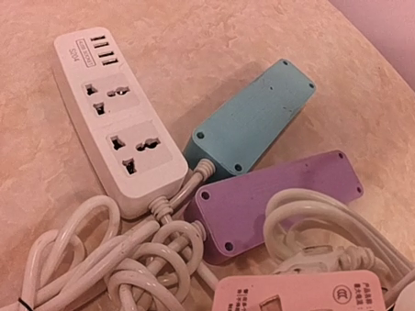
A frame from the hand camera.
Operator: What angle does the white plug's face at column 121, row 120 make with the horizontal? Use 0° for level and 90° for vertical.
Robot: 4 degrees.
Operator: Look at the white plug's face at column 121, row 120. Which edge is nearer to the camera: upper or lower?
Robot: The lower edge.
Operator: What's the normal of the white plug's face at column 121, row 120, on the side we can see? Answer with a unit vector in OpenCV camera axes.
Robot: (0.31, -0.56, -0.77)
